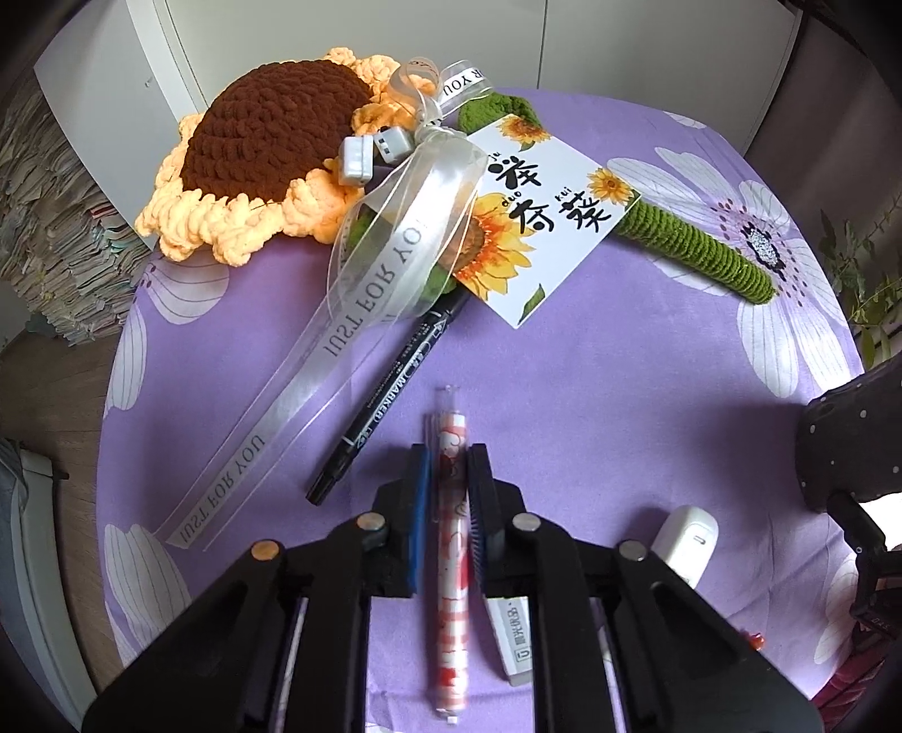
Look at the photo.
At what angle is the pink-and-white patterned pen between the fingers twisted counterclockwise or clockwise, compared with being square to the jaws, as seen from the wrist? 1 degree CCW.
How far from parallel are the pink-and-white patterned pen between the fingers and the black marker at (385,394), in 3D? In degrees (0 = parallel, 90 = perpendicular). 32 degrees.
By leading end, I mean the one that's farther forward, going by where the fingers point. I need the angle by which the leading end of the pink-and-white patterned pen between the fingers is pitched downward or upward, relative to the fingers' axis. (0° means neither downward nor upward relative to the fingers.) 54 degrees up.
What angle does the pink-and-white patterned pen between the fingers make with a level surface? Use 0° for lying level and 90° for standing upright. 1 degree.
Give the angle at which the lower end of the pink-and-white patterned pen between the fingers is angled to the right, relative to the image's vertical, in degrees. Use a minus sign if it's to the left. 1
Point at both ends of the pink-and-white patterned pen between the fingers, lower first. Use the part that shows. (454,724) and (451,387)
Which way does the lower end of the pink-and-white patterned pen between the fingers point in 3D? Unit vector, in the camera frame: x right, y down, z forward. [0.01, 0.93, -0.37]
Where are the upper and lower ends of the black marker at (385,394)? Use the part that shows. (461,285) and (312,504)
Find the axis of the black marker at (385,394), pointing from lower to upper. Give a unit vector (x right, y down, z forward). [0.52, -0.80, 0.30]
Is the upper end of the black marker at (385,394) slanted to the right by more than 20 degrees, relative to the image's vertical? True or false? True.
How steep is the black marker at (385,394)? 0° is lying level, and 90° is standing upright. 1 degree.
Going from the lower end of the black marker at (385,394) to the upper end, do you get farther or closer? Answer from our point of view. Farther.
